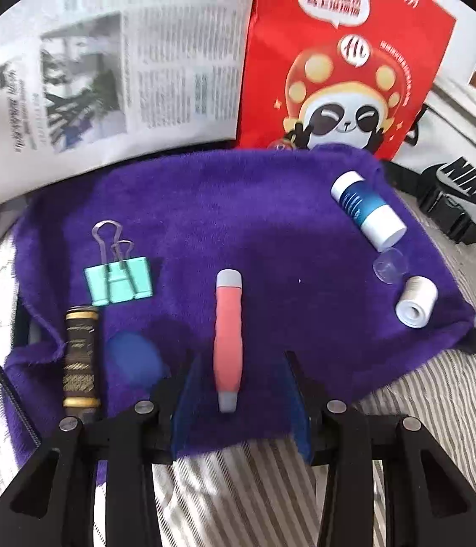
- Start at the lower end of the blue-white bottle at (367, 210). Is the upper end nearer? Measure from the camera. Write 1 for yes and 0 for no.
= 0
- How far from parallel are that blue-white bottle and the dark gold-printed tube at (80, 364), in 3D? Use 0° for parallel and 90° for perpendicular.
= 16°.
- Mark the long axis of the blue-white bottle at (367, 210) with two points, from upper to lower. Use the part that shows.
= (338, 178) and (395, 244)
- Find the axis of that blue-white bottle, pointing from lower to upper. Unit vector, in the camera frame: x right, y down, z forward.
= [-0.43, -0.79, 0.44]
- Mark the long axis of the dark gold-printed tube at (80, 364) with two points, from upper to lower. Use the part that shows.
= (84, 305) and (82, 422)
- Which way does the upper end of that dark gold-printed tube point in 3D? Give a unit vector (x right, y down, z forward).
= [-0.16, -0.84, 0.52]
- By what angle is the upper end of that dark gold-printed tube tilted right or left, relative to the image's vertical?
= 1° right.
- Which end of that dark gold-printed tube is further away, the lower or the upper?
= Upper.
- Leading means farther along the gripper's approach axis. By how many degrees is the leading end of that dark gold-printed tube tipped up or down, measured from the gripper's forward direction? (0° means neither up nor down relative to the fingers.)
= 47° up.
